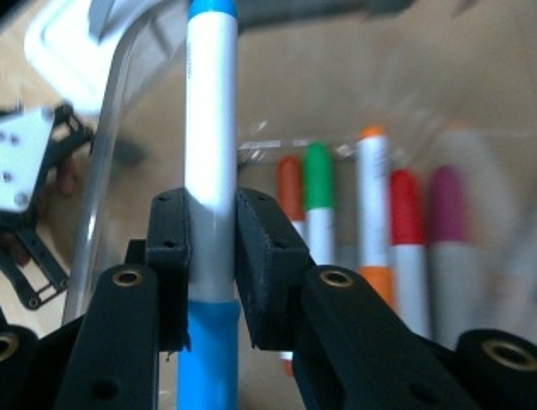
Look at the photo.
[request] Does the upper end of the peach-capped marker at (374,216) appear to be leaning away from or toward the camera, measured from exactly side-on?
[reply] Away from the camera
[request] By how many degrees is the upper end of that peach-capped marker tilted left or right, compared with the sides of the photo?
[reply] 2° left
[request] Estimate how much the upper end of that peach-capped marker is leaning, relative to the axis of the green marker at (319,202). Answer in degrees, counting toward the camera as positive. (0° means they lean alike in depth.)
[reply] 4
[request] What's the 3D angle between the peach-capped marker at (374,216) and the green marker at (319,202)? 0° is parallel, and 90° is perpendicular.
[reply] 4°
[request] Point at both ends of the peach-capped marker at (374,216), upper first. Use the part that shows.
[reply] (370,126) and (377,307)
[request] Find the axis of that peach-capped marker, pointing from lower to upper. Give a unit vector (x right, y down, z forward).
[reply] [0.04, -0.96, 0.29]
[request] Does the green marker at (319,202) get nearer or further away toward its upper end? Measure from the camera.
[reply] Further away
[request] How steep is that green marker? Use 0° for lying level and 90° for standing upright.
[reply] 5°
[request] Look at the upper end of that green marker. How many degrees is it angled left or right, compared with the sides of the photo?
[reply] 1° left
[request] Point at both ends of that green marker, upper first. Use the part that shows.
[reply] (318,142) and (320,263)
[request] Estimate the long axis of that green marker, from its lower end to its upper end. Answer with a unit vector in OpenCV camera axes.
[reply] [0.03, -0.93, 0.36]
